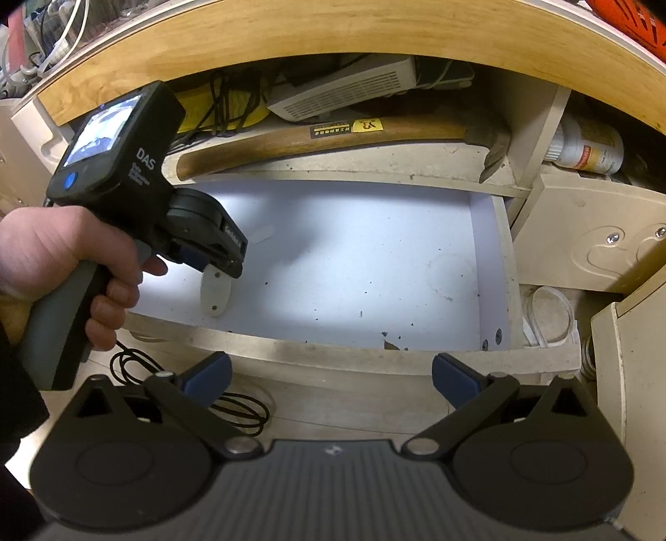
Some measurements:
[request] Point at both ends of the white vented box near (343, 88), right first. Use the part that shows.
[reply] (416, 66) and (271, 116)
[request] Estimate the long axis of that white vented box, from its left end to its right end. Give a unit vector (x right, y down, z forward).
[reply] x=0.86, y=-0.06, z=-0.51
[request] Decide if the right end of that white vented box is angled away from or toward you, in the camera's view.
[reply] toward
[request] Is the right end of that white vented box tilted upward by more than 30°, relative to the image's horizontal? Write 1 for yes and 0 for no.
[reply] 0
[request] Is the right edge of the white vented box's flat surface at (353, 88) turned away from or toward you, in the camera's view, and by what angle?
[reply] 6° toward
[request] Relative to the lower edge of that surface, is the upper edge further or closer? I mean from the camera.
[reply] closer
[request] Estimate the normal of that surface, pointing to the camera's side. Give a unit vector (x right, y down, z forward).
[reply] x=-0.12, y=0.96, z=-0.26
